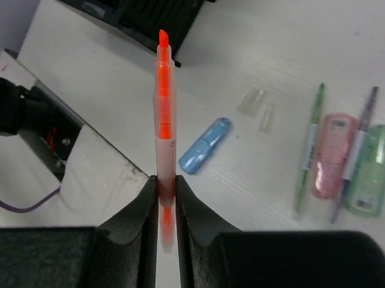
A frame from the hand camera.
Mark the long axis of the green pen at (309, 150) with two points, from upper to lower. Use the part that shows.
(322, 83) and (295, 215)
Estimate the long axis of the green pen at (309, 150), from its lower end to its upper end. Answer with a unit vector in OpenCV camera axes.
[0.20, -0.98, 0.00]
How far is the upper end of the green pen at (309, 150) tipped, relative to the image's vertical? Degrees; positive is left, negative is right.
-11
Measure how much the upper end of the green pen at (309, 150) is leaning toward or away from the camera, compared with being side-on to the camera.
3 degrees away from the camera
